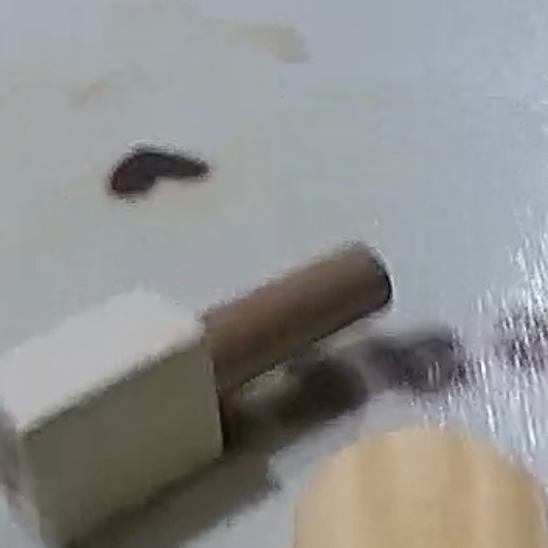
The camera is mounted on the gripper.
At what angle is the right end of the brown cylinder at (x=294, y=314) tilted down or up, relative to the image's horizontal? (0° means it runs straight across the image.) Up by 28 deg
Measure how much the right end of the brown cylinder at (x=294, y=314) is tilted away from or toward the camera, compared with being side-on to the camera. Away by 30 deg
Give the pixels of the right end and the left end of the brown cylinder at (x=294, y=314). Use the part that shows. (x=384, y=267) and (x=205, y=362)
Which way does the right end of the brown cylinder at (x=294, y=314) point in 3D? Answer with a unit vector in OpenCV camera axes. [0.77, -0.39, 0.50]
